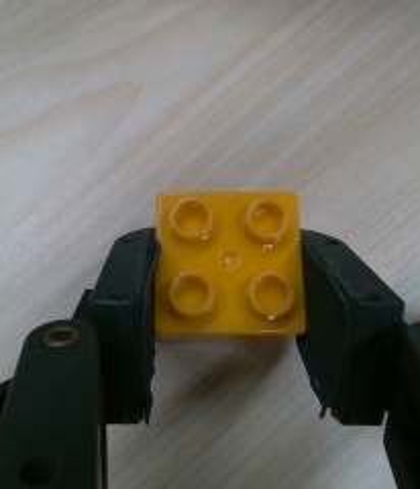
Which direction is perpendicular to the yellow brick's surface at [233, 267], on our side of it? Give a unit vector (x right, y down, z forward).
x=0.05, y=-0.30, z=-0.95

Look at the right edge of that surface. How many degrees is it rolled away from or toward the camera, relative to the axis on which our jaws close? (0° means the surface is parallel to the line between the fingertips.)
0°

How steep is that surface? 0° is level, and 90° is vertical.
1°

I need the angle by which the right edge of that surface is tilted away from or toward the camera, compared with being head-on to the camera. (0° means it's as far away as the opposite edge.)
away by 6°

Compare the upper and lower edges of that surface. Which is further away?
upper

